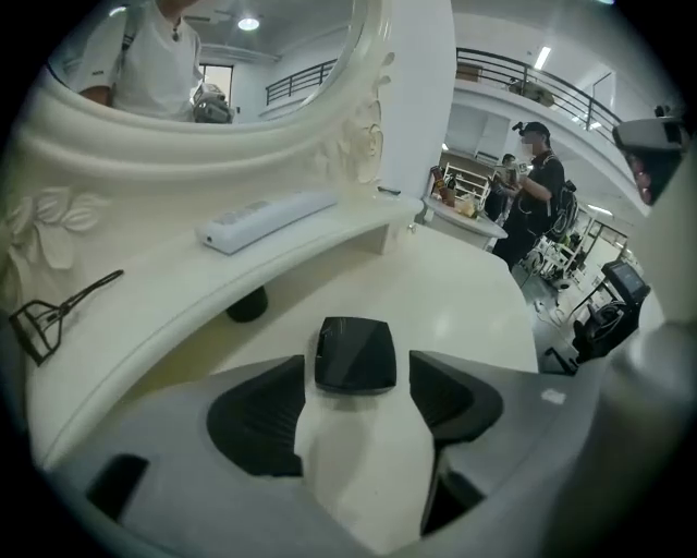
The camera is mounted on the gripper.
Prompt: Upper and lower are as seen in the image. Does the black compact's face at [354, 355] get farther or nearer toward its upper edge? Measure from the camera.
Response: Farther

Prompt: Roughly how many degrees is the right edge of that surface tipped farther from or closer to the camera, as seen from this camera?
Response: Farther from the camera by 7°

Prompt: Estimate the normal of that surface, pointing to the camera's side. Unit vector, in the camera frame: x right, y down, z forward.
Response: (0.09, -0.76, -0.65)

